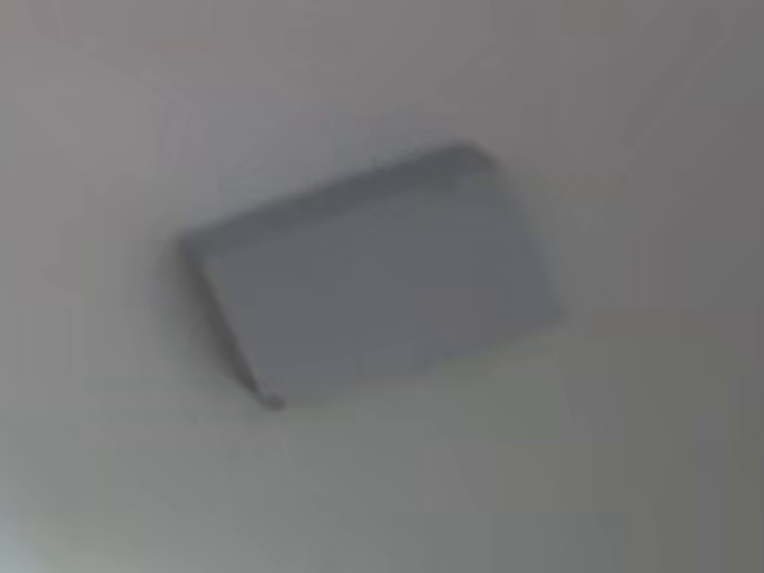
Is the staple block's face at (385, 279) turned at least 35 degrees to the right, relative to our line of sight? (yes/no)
No.
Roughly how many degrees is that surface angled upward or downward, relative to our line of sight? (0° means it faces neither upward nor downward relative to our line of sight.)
22 degrees downward.
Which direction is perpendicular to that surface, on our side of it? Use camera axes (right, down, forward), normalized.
(0.40, 0.34, -0.85)
